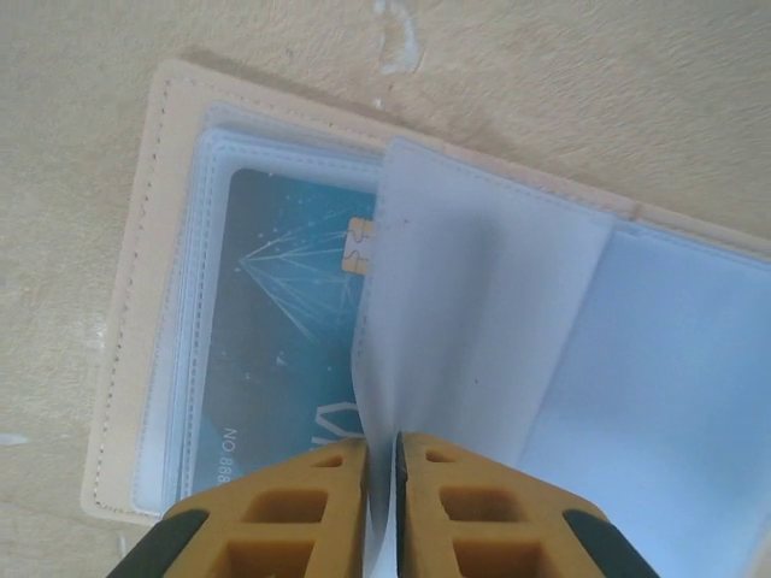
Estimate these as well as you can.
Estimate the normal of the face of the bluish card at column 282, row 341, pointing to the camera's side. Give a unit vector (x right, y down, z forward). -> [0.03, 0.14, -0.99]
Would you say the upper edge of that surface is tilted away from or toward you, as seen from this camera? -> toward me
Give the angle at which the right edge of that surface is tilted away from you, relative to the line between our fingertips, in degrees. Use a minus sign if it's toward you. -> 2
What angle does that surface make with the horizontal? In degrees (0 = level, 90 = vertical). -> 4°
